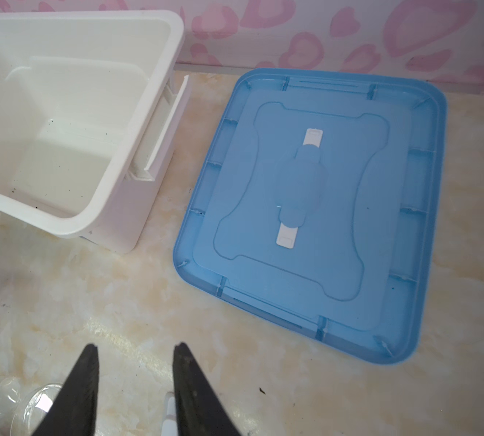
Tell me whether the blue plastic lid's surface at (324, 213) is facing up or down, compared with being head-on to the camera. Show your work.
Normal (right, down, forward): (0.11, -0.37, -0.92)
Result: up
